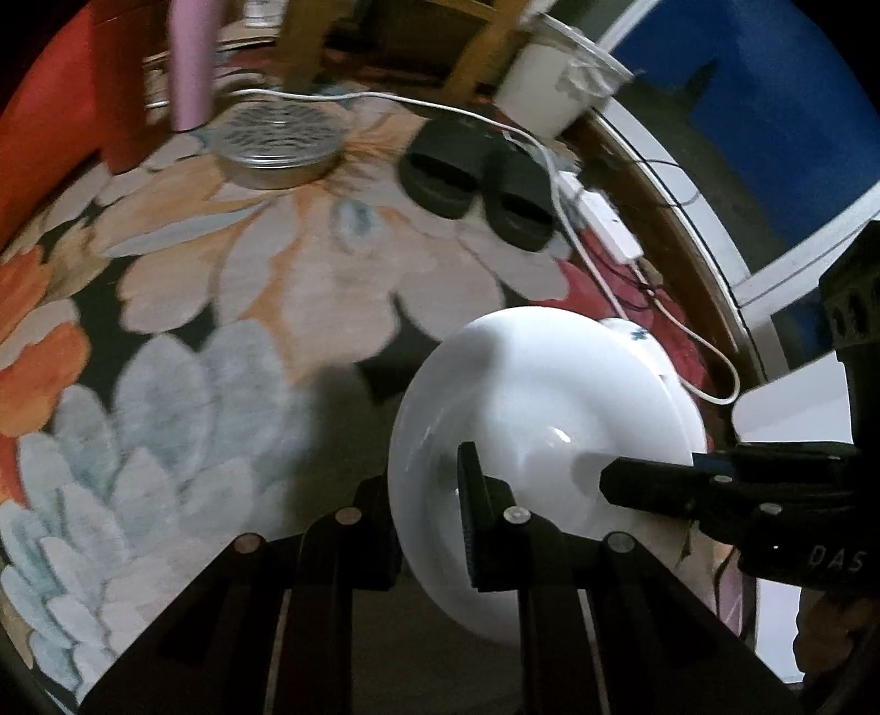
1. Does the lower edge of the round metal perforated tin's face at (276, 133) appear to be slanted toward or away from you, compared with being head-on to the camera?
Toward.
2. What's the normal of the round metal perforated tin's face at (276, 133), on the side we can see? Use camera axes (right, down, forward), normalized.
x=0.39, y=-0.39, z=-0.83
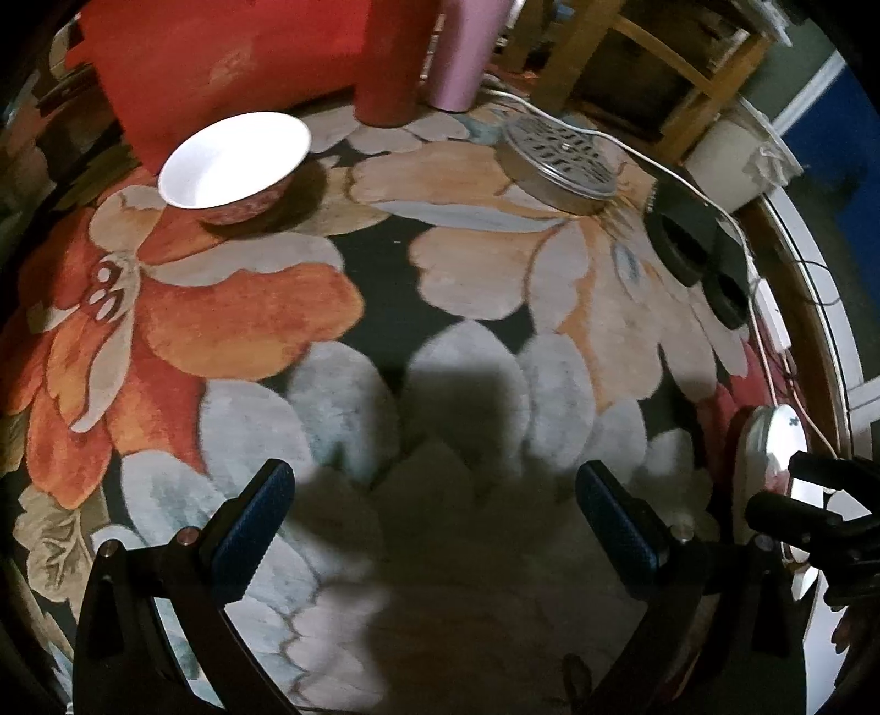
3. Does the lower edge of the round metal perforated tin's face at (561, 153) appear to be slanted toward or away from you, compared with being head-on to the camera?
Toward.
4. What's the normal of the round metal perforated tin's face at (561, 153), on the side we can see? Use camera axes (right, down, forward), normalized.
x=0.24, y=-0.37, z=-0.90
